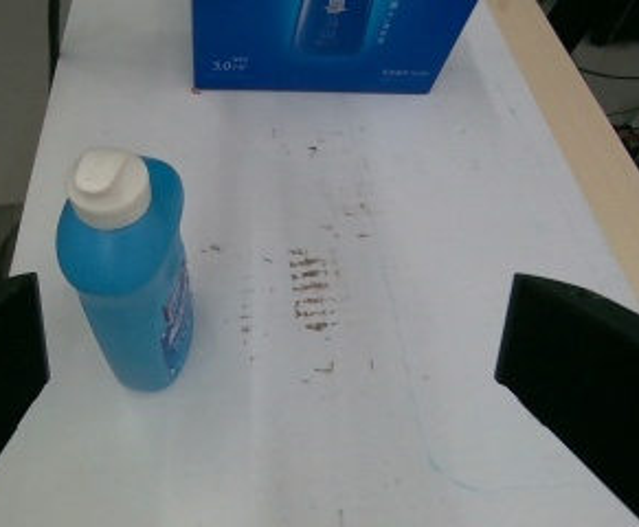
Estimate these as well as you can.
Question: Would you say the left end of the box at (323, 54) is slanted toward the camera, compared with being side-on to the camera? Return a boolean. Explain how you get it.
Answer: Ends: left (193, 54); right (466, 54)
Axis, right to left (right, down, forward): x=-0.98, y=0.01, z=-0.21
Result: true

